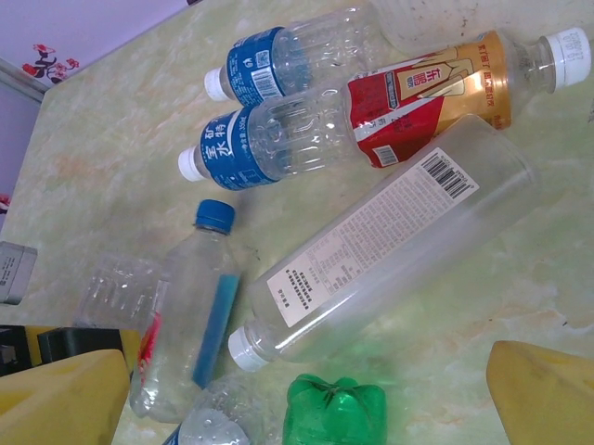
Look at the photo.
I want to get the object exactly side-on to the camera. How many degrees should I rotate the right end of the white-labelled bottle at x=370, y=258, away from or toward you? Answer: turn it away from me by 8 degrees
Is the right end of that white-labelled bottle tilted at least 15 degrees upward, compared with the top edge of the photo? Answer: yes
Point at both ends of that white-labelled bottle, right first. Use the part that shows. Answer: x=515, y=146 and x=235, y=361
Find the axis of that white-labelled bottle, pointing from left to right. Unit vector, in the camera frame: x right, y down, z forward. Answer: (0.75, -0.63, -0.20)
